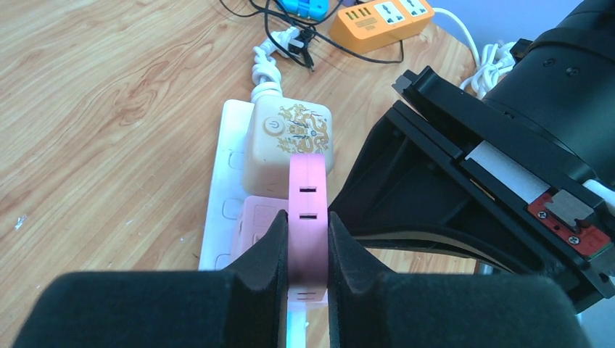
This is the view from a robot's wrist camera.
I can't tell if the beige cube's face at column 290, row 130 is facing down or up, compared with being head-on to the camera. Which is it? up
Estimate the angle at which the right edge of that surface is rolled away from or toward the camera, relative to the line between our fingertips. 18 deg away from the camera
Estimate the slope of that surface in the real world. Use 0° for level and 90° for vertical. 2 deg
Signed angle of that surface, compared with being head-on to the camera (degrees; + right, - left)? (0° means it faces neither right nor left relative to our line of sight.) 16
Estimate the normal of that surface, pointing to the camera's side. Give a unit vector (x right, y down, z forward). [0.29, -0.38, -0.88]
